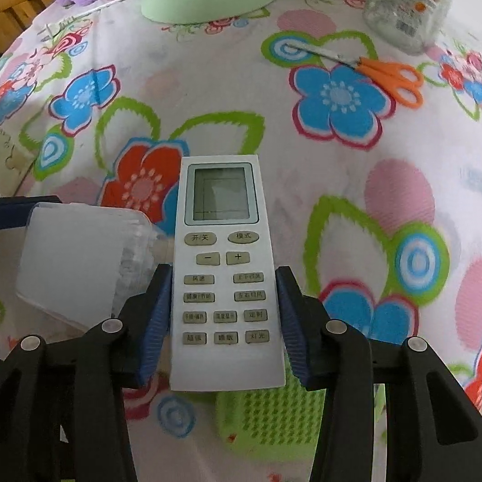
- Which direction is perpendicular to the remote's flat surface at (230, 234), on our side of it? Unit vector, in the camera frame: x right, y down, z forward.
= [0.01, -0.47, -0.88]
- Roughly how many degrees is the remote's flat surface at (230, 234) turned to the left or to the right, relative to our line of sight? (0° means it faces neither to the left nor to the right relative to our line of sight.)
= To the left by 2 degrees
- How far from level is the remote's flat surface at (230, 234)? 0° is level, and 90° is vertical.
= 15 degrees
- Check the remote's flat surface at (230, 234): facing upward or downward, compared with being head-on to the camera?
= Upward
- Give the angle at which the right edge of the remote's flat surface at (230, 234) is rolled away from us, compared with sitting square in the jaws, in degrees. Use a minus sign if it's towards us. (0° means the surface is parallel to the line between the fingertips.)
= -3
